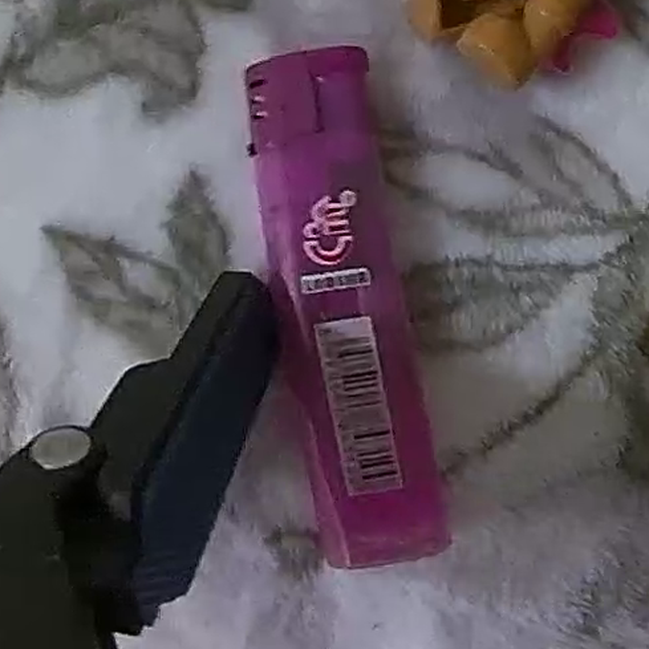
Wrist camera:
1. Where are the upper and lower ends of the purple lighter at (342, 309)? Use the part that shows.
(302, 49) and (395, 564)
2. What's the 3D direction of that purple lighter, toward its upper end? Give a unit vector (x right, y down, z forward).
(-0.17, -0.99, -0.02)
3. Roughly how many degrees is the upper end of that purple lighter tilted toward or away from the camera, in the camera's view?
0 degrees
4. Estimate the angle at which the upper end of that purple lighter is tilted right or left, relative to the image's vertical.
Left by 10 degrees
